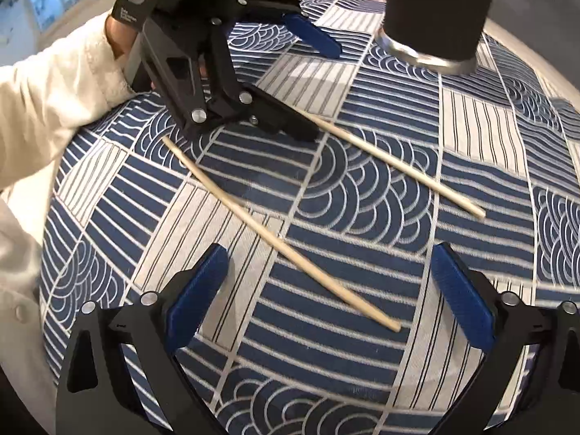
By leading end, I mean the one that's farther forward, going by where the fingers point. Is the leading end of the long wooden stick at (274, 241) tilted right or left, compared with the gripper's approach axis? left
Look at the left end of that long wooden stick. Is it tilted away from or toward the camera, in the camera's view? away
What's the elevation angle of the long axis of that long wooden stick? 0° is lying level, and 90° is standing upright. 0°
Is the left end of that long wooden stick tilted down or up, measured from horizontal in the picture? up
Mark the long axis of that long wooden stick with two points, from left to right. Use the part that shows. (162, 137) and (400, 329)
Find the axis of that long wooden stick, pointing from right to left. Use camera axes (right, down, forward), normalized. x=-0.75, y=-0.55, z=0.37
